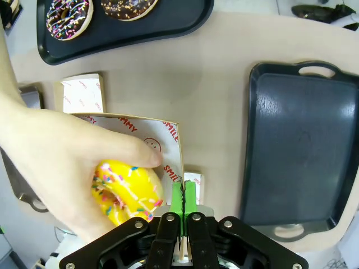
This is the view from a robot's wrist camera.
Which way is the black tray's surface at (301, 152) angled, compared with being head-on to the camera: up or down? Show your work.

Normal (right, down, forward): x=-0.17, y=0.27, z=-0.95
Result: Down.

